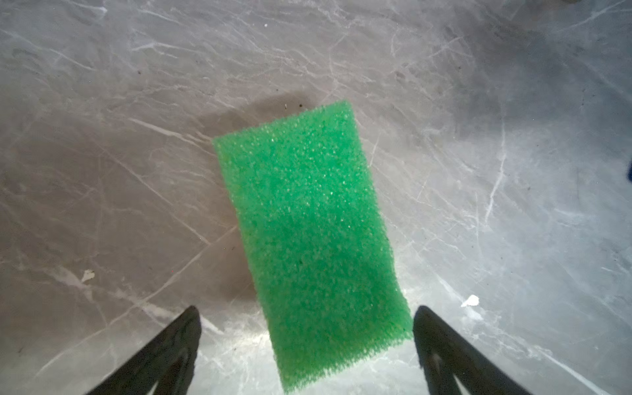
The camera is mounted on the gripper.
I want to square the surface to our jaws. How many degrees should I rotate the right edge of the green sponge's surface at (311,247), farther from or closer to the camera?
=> turn it closer to the camera by 7°
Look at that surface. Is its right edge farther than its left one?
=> yes
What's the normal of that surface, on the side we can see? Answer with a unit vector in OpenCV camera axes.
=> x=0.16, y=-0.06, z=-0.98
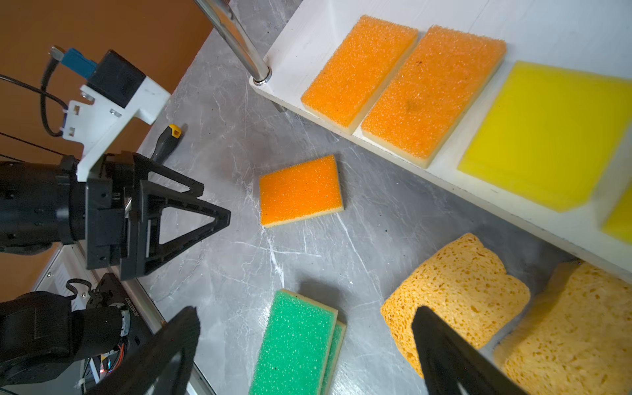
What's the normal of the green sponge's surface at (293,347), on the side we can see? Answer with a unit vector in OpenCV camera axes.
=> x=-0.31, y=-0.29, z=-0.91
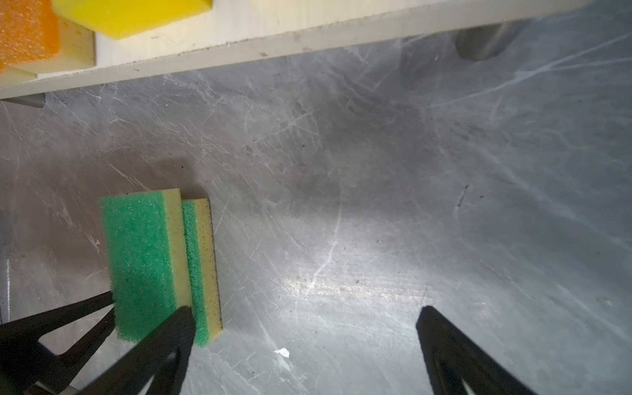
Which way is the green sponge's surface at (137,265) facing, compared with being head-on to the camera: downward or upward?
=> down
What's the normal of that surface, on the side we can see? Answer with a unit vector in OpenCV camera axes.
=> x=-0.26, y=0.09, z=-0.96
